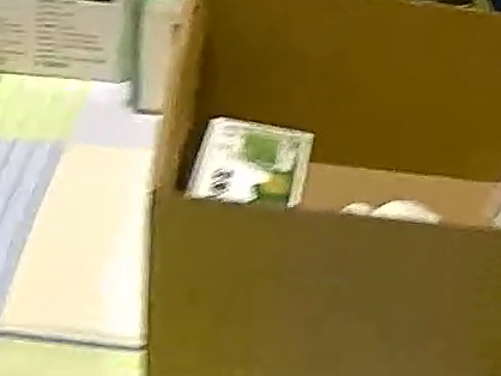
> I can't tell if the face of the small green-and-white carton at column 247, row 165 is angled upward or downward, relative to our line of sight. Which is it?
up
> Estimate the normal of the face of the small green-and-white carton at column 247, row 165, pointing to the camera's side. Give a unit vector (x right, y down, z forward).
[0.11, -0.79, -0.61]
